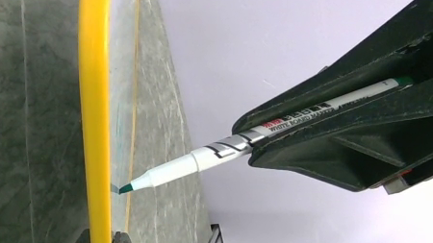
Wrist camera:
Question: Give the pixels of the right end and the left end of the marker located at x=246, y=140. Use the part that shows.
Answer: x=409, y=72 and x=119, y=193

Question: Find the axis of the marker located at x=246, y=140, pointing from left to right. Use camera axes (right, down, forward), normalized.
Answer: x=0.90, y=-0.37, z=0.25

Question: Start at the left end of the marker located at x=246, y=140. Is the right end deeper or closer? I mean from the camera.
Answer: Deeper.

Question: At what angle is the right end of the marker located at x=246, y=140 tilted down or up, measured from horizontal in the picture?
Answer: Up by 23°.

